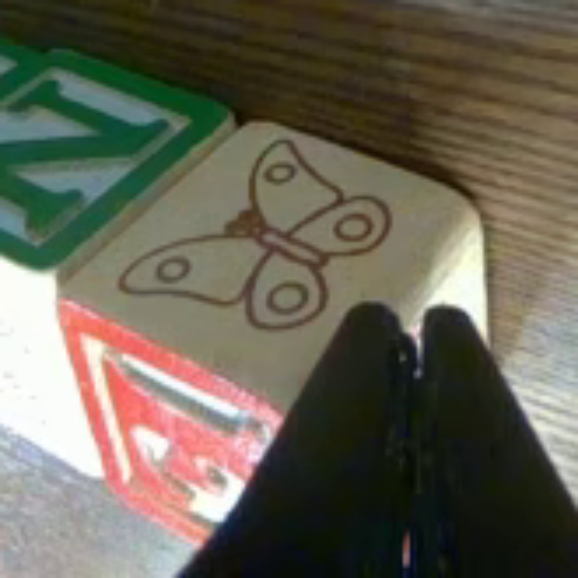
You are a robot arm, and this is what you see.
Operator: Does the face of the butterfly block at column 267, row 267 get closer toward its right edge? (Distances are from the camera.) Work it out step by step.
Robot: Normal (right, down, forward): (-0.10, -0.68, -0.72)
Result: yes
